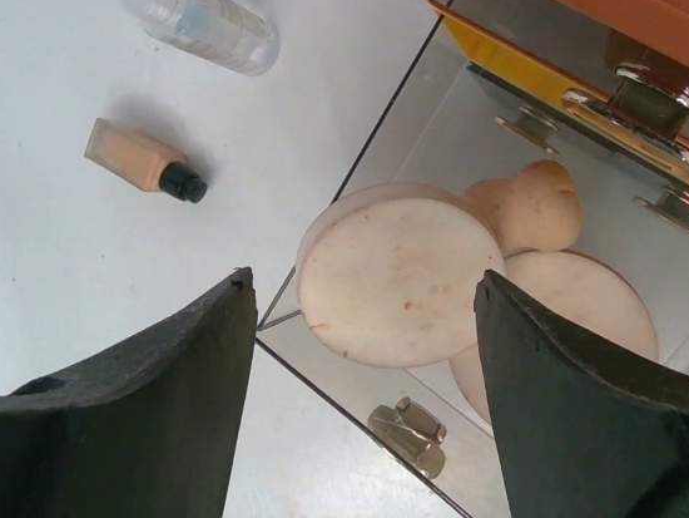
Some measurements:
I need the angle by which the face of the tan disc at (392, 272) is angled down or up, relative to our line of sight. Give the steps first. Normal (right, down, forward): (-0.01, 0.50, -0.87)
Result: Down by 32°.
